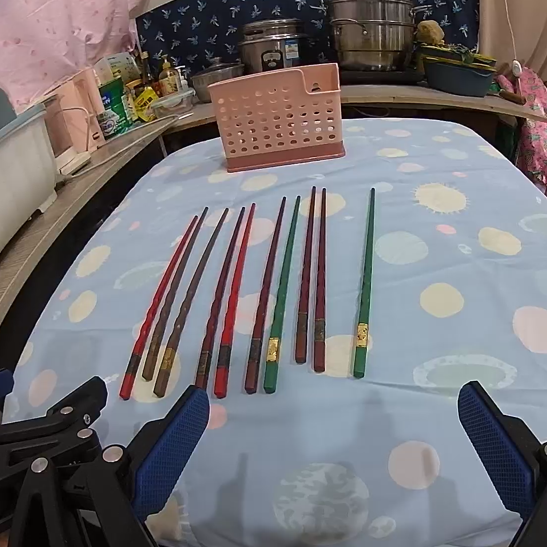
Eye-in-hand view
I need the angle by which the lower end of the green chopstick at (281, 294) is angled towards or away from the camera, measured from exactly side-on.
towards the camera by 49°
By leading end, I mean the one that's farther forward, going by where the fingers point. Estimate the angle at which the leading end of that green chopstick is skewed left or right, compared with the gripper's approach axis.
0°
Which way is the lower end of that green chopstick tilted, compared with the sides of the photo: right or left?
left
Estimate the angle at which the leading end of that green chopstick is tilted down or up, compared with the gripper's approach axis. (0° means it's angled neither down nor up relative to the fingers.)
up by 33°
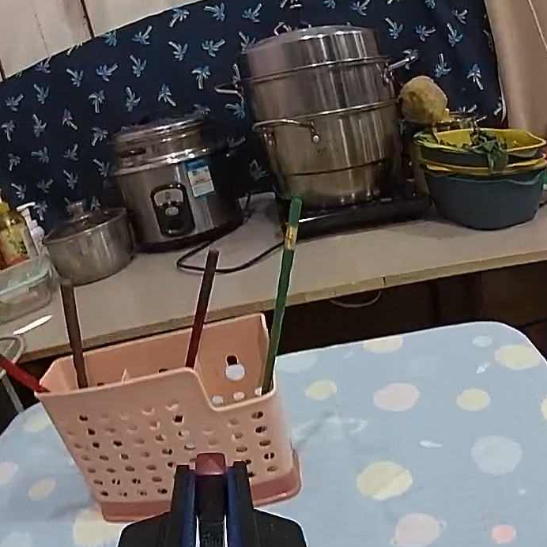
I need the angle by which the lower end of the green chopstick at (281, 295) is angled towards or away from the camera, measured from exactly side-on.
away from the camera by 7°
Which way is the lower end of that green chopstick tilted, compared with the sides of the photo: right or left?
left
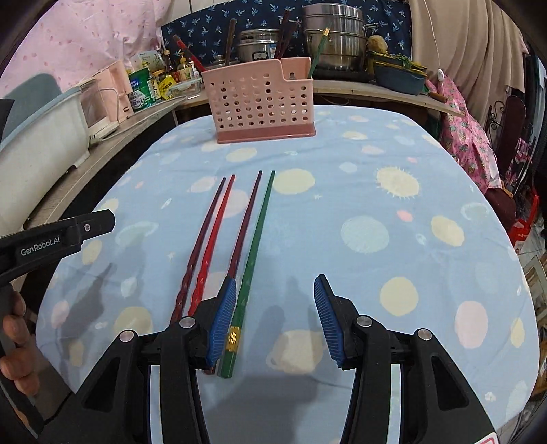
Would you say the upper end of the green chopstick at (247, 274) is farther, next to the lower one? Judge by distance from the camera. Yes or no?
yes
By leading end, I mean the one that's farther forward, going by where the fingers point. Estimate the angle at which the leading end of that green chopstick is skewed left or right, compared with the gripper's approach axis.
right by 9°
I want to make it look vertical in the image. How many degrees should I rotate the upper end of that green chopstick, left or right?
turn it left by 13°
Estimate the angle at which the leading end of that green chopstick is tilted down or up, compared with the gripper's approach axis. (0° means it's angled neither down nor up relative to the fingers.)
up by 33°
